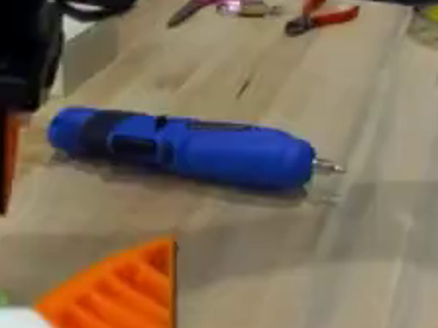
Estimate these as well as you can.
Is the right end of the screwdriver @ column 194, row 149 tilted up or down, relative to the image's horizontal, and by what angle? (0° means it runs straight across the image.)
8° down
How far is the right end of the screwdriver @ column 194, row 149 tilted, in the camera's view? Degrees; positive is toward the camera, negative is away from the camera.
16
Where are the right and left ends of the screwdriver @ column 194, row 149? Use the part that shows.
column 343, row 169 and column 48, row 128
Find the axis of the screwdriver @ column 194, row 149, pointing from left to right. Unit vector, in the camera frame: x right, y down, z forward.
x=0.96, y=0.14, z=-0.22
